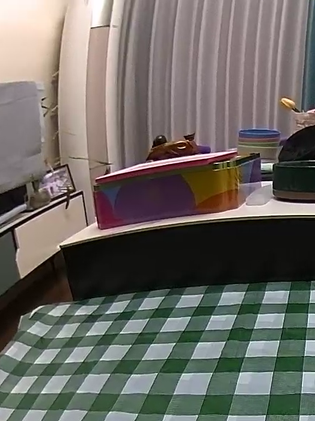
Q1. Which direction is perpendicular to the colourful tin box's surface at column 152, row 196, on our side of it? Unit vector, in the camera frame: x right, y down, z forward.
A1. [-0.41, 0.24, -0.88]

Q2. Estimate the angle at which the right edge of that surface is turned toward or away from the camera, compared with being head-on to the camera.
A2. 26° toward

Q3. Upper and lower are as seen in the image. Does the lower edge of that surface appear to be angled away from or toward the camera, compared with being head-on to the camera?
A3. away

